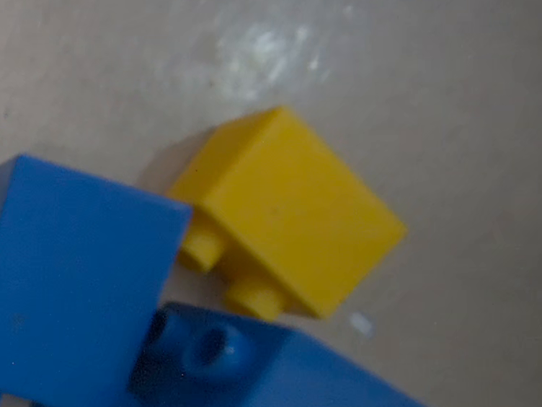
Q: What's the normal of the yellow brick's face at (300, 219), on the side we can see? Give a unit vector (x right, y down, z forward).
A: [0.61, -0.01, -0.79]
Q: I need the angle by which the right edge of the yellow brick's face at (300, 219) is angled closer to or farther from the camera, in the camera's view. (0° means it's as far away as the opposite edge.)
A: Farther by 40 deg.
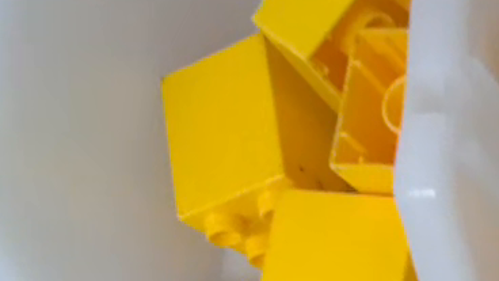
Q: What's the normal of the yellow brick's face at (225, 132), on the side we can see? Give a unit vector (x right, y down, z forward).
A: [-0.58, -0.39, -0.71]
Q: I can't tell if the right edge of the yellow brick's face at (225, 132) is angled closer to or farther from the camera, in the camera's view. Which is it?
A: Closer.
